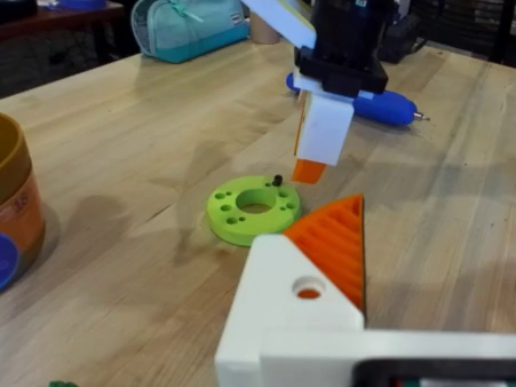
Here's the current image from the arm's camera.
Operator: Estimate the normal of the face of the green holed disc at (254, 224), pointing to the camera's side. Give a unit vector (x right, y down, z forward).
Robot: (0.00, -0.79, -0.62)
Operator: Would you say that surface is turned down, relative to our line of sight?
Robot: No
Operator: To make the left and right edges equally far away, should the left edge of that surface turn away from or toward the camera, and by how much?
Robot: Turn it 1° toward the camera
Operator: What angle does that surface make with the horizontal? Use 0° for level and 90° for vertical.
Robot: 1°
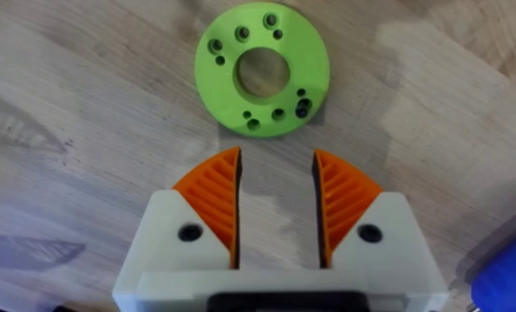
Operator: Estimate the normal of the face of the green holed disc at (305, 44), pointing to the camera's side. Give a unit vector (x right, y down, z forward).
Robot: (-0.06, 0.44, -0.90)
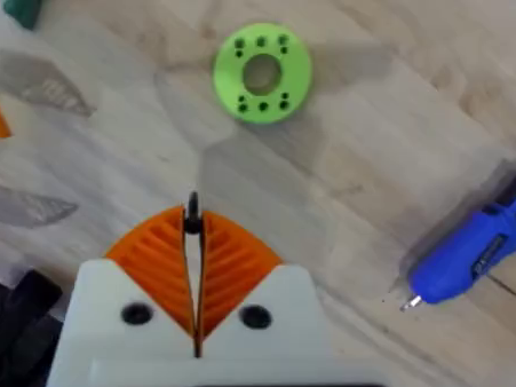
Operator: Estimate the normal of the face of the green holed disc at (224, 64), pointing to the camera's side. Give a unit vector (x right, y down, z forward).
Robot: (0.09, 0.31, -0.95)
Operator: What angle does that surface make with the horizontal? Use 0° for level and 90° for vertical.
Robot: 0°
